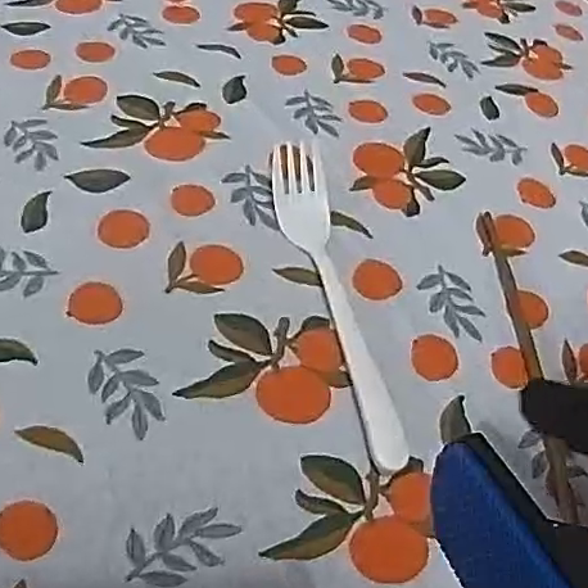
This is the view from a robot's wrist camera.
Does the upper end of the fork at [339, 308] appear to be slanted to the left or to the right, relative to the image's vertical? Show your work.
Ends: upper [277, 145]; lower [396, 473]
Result: to the left
